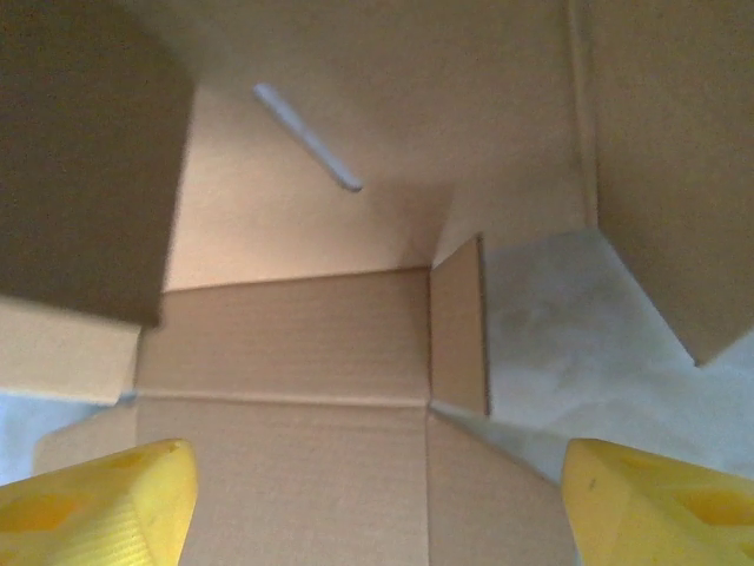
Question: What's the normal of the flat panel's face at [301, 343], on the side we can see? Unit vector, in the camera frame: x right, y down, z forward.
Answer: x=-0.43, y=-0.13, z=-0.90

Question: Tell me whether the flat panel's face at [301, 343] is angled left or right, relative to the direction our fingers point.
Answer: left

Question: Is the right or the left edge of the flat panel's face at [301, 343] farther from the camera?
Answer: the left edge

